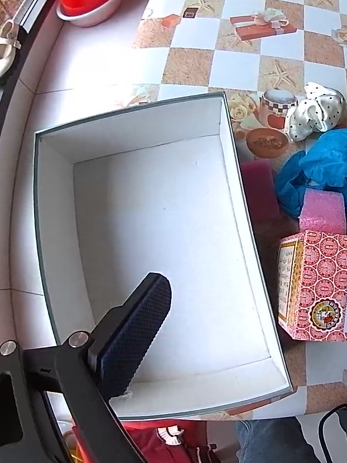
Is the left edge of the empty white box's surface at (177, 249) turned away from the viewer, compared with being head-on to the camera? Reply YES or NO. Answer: YES
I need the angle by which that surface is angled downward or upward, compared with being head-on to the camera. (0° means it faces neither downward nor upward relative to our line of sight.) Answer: up by 1 degree
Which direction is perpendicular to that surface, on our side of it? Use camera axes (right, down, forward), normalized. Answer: x=-0.15, y=-0.08, z=-0.98
